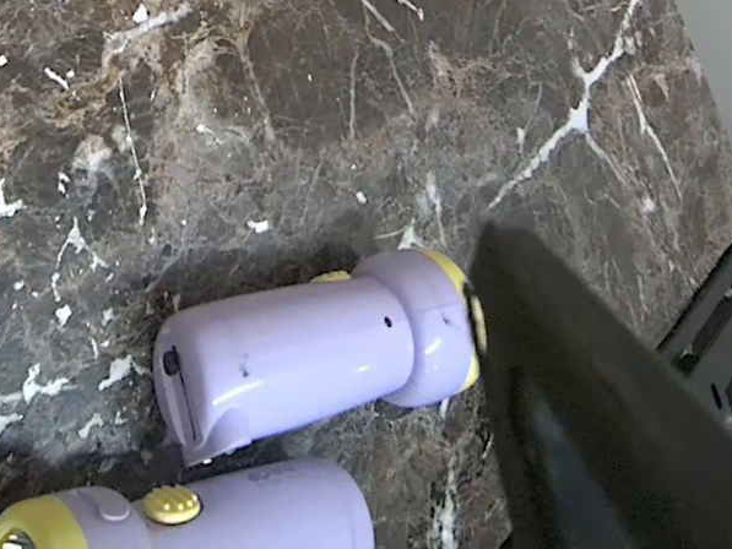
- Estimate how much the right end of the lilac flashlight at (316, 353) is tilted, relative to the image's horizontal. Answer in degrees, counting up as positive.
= 15
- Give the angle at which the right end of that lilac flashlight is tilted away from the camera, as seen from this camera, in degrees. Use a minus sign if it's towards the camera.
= 41
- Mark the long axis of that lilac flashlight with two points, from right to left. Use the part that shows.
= (477, 311) and (157, 395)
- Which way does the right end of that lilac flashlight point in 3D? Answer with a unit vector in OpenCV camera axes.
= x=0.71, y=-0.16, z=0.68
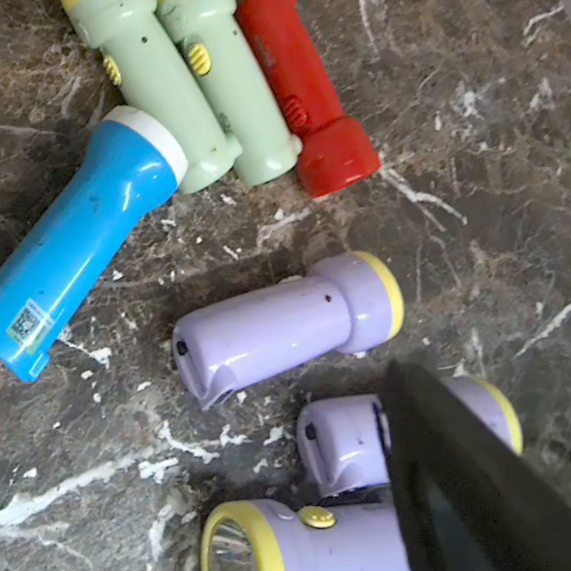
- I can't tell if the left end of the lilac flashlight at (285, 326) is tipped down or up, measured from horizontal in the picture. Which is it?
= down
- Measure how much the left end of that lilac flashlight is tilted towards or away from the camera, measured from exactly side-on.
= 36° towards
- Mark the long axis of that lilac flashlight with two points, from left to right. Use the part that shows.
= (177, 369) and (397, 282)
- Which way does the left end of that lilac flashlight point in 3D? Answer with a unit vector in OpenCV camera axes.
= x=-0.76, y=0.27, z=-0.59
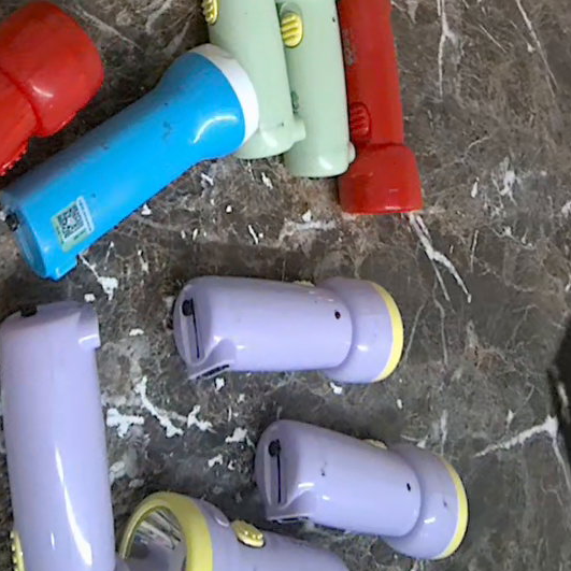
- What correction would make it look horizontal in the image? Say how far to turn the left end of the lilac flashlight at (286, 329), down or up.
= turn it 3° down
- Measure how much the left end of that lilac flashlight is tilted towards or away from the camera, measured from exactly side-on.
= 43° towards
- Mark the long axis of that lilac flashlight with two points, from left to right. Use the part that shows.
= (173, 324) and (403, 334)
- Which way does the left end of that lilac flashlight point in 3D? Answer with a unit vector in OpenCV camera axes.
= x=-0.74, y=-0.04, z=-0.67
